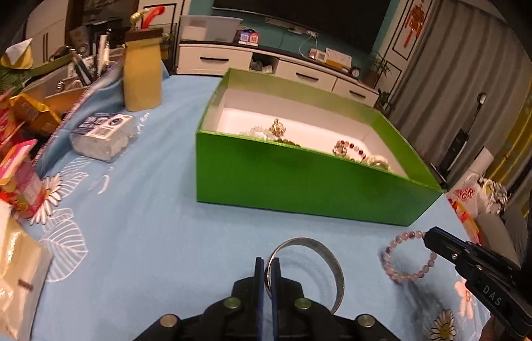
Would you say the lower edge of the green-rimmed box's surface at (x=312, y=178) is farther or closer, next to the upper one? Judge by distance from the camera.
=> Farther.
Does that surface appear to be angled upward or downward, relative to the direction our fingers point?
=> Down.
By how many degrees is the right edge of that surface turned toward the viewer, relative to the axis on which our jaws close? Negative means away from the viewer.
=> -2
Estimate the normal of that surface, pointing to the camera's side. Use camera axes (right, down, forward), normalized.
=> x=0.05, y=0.66, z=-0.75
